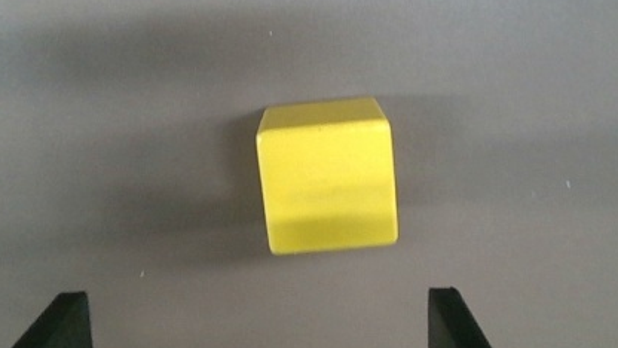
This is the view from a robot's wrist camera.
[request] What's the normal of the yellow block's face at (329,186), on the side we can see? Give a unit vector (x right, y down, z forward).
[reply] x=-0.02, y=0.31, z=-0.95
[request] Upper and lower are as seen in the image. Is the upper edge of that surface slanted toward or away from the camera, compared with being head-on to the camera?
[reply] toward
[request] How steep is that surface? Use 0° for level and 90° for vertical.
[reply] 1 degree
